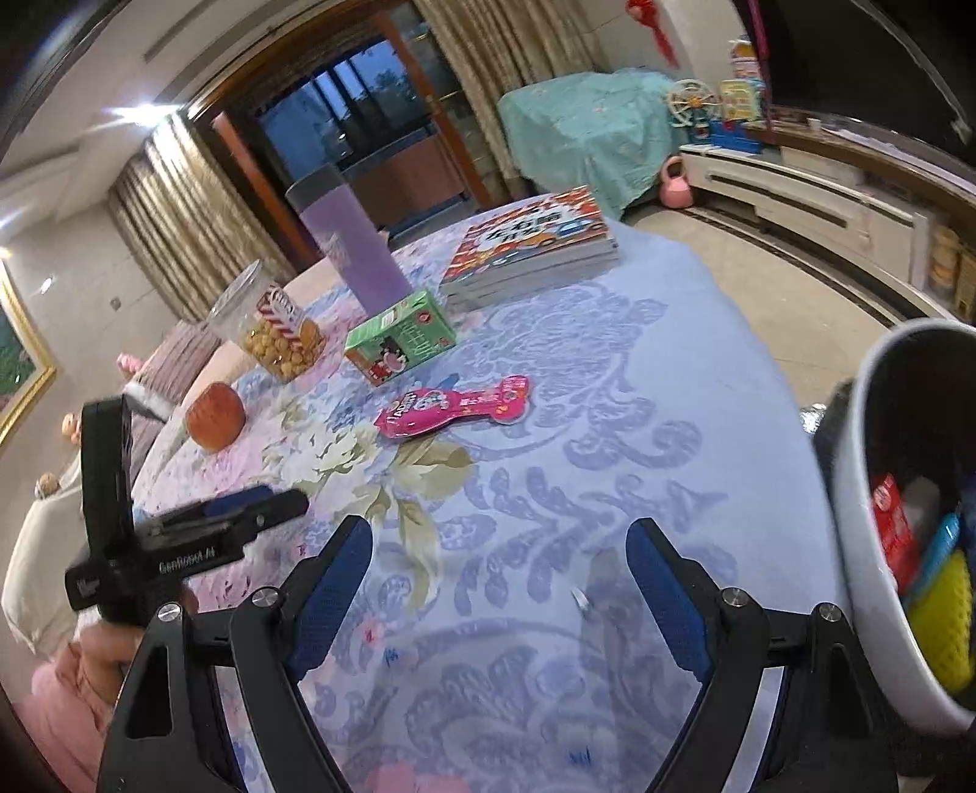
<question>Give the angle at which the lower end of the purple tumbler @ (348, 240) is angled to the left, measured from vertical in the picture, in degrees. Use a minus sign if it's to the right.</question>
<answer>-34</answer>
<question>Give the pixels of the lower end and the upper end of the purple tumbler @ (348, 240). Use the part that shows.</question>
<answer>(393, 305) and (305, 176)</answer>
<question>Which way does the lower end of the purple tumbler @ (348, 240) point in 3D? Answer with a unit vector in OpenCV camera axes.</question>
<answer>[0.42, 0.67, 0.61]</answer>
